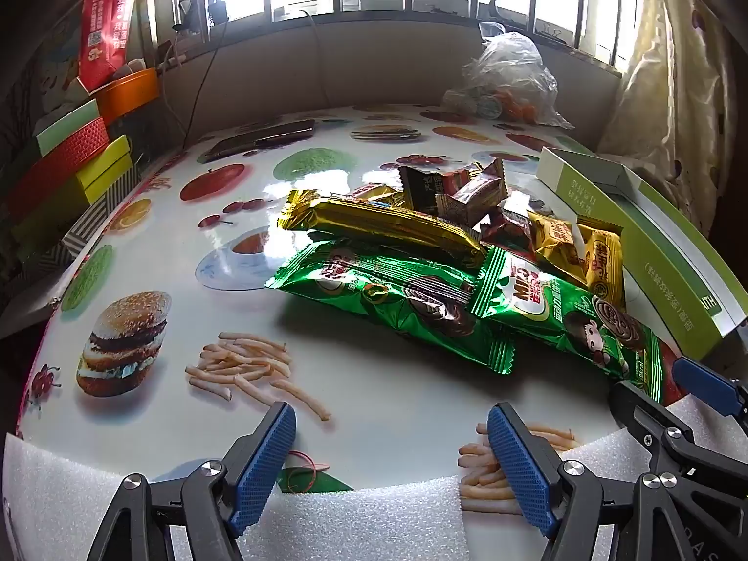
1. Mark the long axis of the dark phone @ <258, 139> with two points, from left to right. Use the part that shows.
<202, 155> and <315, 127>
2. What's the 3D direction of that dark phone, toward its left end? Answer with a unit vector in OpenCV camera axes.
x=-0.99, y=0.12, z=-0.05
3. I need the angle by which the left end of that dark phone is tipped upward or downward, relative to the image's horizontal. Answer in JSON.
{"direction": "down", "degrees": 14}
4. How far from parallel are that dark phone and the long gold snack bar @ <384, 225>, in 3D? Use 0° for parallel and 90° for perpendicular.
24 degrees
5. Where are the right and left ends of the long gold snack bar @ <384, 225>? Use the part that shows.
<485, 255> and <282, 202>
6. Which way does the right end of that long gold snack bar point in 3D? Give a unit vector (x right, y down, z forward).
x=0.96, y=0.27, z=-0.07
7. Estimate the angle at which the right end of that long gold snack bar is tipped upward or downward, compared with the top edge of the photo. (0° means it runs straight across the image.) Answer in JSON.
{"direction": "down", "degrees": 15}
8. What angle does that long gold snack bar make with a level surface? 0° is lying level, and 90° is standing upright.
10 degrees
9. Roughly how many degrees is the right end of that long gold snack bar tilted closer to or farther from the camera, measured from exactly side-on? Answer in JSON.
{"direction": "closer", "degrees": 6}
